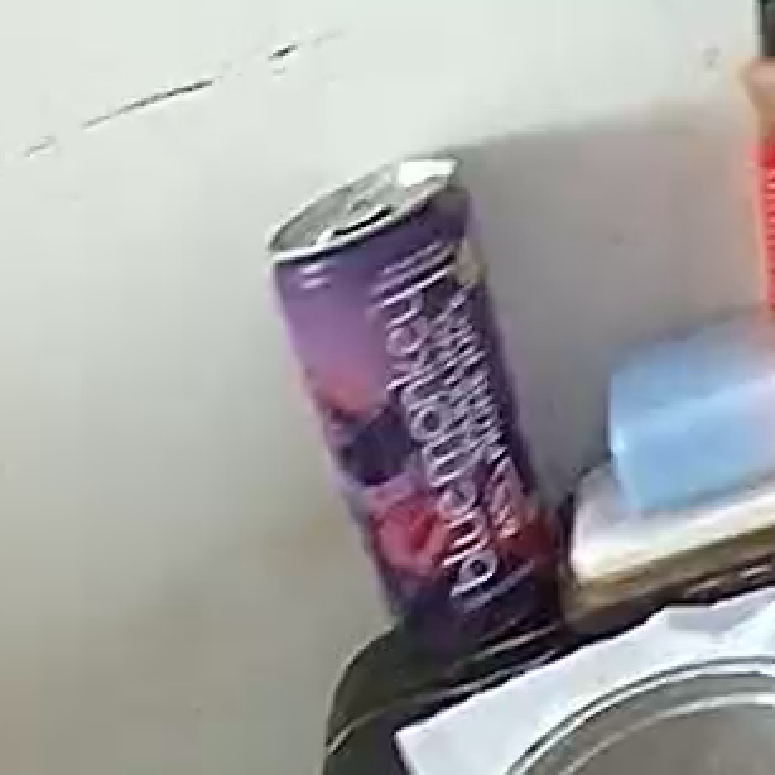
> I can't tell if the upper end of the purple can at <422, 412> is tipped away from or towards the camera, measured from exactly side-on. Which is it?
Towards
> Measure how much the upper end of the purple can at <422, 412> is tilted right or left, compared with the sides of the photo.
19 degrees left
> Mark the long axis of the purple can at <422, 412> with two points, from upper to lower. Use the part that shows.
<349, 182> and <507, 640>
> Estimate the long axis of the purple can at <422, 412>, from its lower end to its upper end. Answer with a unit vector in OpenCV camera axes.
x=-0.37, y=-0.85, z=-0.36
